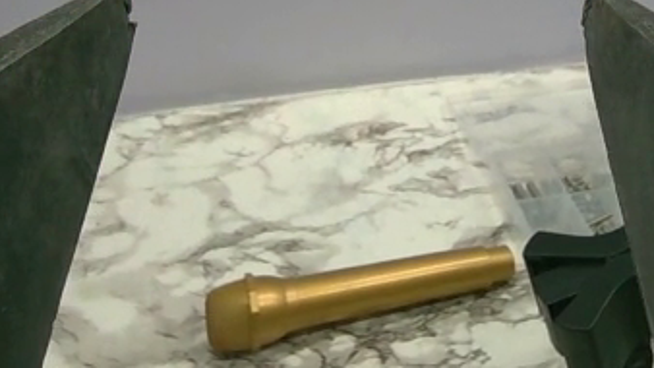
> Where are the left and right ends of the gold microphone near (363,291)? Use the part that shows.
(206,322) and (513,261)
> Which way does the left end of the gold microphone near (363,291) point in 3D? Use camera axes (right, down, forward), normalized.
[-0.97, 0.12, -0.23]
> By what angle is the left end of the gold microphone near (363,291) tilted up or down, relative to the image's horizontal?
down by 11°
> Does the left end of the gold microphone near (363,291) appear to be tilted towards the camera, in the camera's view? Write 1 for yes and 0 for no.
1
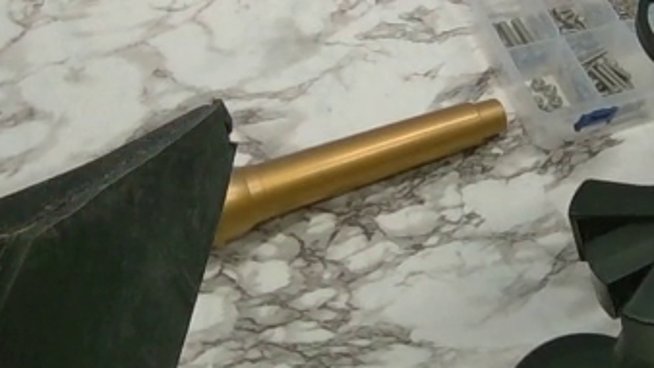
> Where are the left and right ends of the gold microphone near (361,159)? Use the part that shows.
(205,210) and (505,112)
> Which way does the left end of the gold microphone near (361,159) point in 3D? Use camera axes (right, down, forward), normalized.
[-0.94, 0.30, -0.18]
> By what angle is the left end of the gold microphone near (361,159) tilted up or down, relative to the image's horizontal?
down by 18°
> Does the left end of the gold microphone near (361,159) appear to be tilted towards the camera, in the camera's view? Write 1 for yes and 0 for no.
1
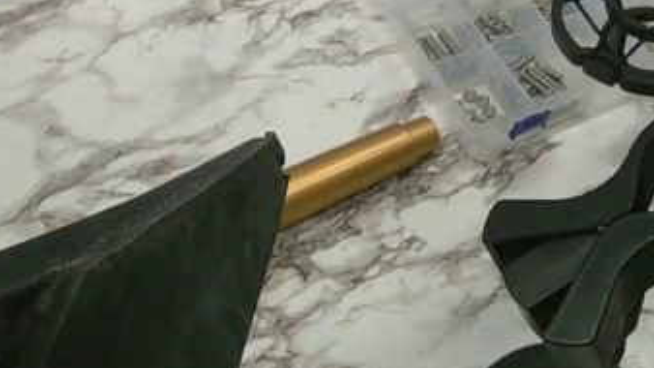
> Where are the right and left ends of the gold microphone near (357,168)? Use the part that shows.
(437,130) and (272,208)
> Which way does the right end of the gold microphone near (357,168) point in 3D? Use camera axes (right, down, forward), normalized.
[0.88, -0.42, 0.21]
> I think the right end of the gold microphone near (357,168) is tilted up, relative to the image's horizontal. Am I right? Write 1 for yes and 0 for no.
1
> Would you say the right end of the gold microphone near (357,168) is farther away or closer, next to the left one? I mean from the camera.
farther away
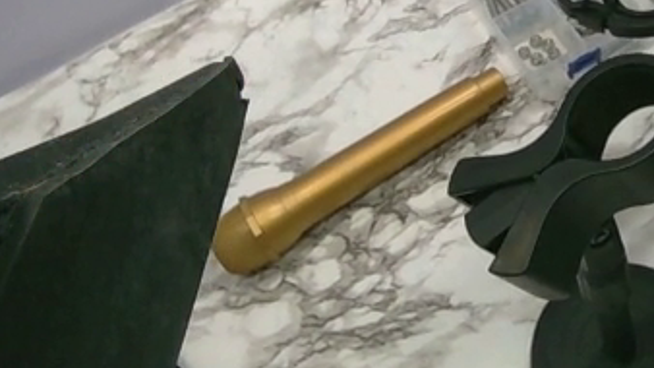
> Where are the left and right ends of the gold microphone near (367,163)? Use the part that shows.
(217,258) and (502,76)
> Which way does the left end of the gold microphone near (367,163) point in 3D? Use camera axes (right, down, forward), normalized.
[-0.85, 0.52, -0.02]
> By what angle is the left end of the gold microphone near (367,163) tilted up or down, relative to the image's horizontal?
down by 32°
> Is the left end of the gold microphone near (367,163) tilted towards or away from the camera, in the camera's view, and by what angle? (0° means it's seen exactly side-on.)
towards the camera by 5°
